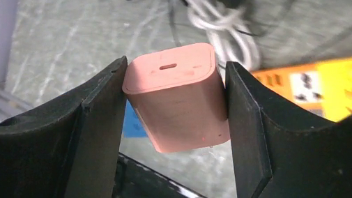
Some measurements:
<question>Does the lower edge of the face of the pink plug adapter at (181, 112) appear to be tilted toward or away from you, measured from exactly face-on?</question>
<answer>Away.</answer>
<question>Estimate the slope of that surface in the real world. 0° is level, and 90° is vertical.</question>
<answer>47 degrees.</answer>
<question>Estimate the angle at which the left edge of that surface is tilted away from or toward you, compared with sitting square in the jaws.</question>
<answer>0 degrees.</answer>
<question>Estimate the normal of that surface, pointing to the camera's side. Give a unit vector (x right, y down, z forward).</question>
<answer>(-0.04, 0.77, -0.63)</answer>
